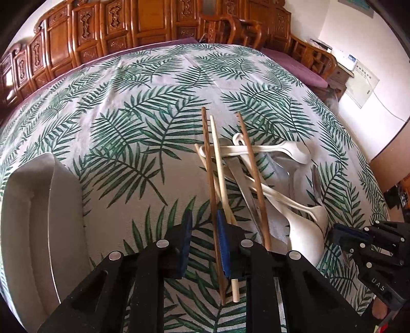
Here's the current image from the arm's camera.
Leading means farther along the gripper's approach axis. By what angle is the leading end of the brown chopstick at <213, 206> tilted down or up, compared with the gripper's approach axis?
up by 48°
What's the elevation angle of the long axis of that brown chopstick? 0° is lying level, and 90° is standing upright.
2°
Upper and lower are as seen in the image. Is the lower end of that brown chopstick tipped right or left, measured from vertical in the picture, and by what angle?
right by 6°
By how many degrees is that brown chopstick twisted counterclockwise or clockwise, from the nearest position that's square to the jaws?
counterclockwise by 6°
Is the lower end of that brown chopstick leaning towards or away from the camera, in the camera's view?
towards
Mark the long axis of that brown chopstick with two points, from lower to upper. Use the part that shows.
<222, 305> and <202, 106>
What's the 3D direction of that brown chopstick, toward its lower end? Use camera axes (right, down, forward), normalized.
(0.08, 0.87, -0.49)
